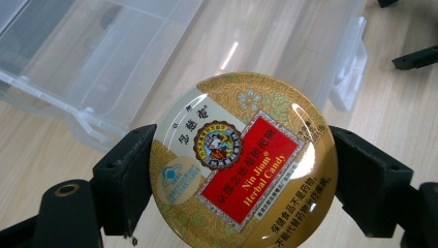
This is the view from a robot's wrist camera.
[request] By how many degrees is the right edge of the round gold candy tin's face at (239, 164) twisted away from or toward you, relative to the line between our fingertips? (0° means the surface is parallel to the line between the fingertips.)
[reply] 1 degree toward.
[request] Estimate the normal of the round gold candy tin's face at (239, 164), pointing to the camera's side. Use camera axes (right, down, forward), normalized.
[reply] [-0.02, -0.07, -1.00]
